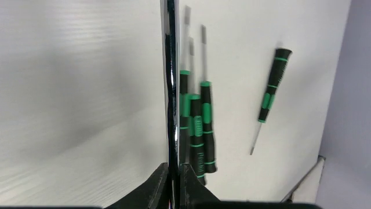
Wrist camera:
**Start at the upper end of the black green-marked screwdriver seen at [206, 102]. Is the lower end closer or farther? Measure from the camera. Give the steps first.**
Ends: lower [210, 172]; upper [202, 25]
Axis, upper to lower (right, down, forward): x=0.08, y=0.98, z=0.17
Result: Farther

